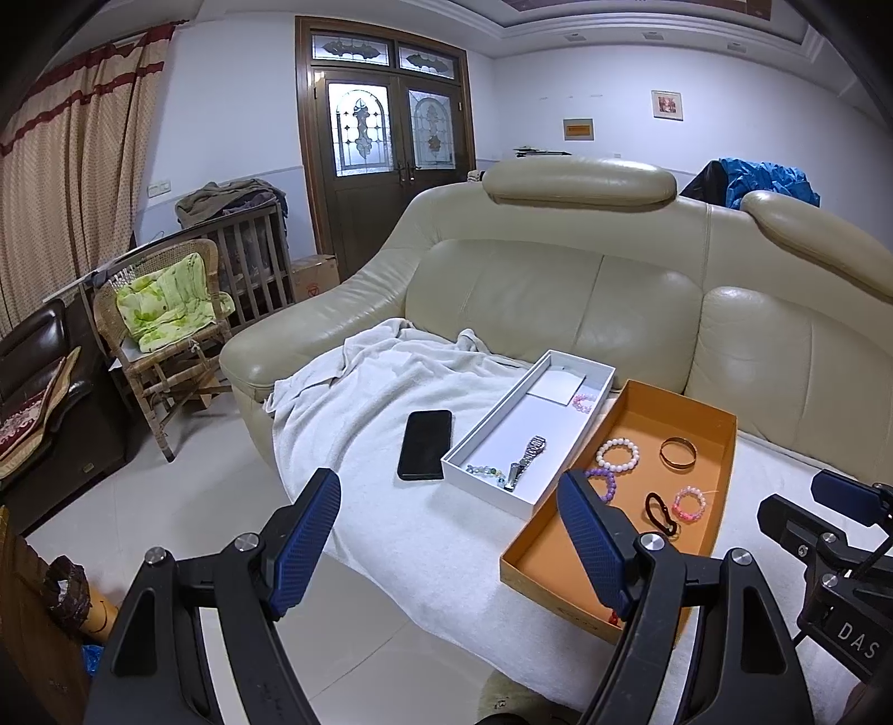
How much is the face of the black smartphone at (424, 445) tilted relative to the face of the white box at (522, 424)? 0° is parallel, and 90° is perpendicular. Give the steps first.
Normal (right, down, forward): x=-0.07, y=-0.85, z=-0.52
Other normal: x=-0.10, y=-0.86, z=-0.50
Result: 2°
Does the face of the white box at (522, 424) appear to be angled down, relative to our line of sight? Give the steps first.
Normal (right, down, forward): x=-0.10, y=-0.86, z=-0.50
Result: no
